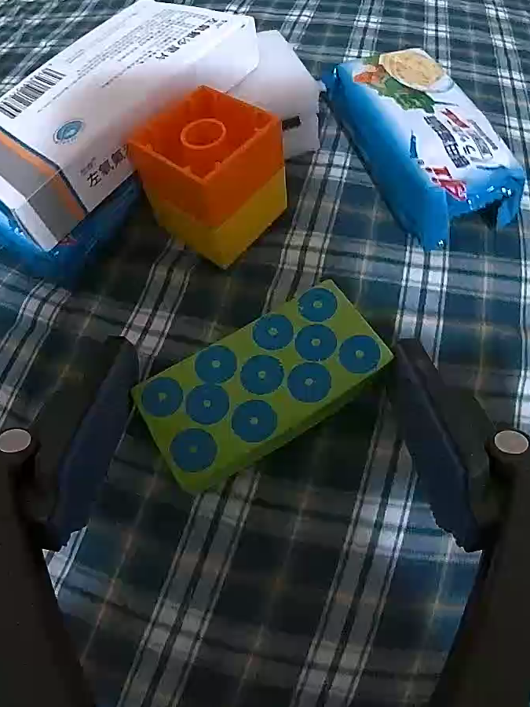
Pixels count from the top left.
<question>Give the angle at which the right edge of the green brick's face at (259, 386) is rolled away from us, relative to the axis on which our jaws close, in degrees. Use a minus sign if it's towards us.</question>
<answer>-3</answer>
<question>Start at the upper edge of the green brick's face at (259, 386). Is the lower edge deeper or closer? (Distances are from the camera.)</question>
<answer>closer</answer>
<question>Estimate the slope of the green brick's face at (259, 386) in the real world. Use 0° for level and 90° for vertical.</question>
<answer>2 deg</answer>
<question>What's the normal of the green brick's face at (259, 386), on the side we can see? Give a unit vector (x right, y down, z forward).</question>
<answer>(-0.05, -0.38, -0.92)</answer>
